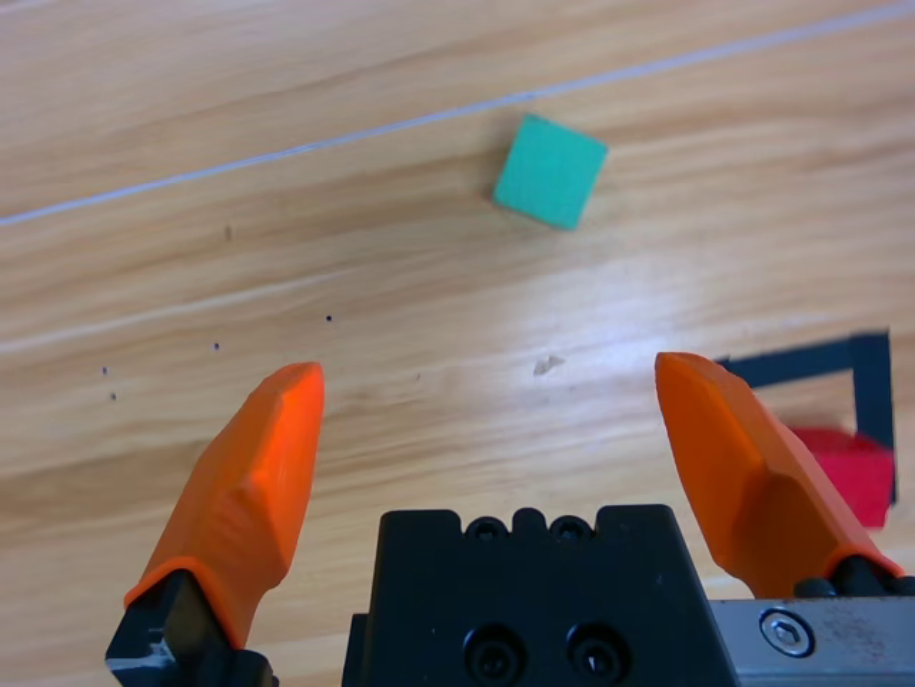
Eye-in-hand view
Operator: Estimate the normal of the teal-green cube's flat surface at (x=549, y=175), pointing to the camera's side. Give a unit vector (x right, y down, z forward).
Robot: x=-0.11, y=0.18, z=-0.98
